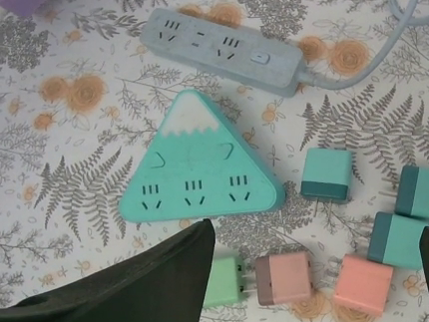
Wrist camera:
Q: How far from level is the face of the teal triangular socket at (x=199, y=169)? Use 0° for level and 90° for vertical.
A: 11°
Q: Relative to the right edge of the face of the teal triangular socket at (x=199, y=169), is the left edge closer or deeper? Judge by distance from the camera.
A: deeper
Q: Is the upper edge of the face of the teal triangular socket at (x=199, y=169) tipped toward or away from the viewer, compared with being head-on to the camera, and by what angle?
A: 3° away
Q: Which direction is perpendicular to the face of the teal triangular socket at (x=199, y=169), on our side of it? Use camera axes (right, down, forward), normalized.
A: x=-0.40, y=-0.07, z=-0.91
